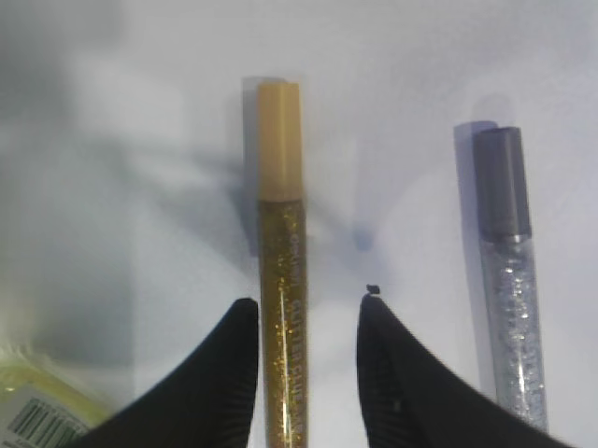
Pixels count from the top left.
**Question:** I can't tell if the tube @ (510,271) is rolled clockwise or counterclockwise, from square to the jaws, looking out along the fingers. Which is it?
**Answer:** CCW

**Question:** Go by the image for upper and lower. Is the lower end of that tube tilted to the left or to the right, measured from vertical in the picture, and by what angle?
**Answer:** Right by 5 degrees

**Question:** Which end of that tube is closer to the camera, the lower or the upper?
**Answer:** Upper

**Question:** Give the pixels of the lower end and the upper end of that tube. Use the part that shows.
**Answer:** (523,428) and (498,128)

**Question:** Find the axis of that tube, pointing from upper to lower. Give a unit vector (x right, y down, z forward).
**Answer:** (0.19, 0.94, 0.27)

